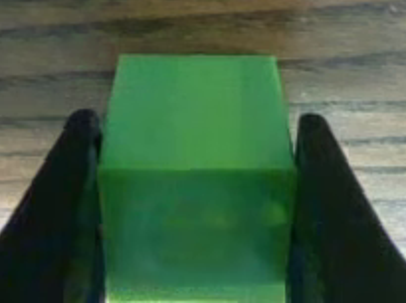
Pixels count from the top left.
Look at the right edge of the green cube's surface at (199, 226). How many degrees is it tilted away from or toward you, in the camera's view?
0°

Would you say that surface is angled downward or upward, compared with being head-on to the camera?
downward

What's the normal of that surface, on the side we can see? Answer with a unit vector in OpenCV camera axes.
(0.01, 0.53, -0.84)

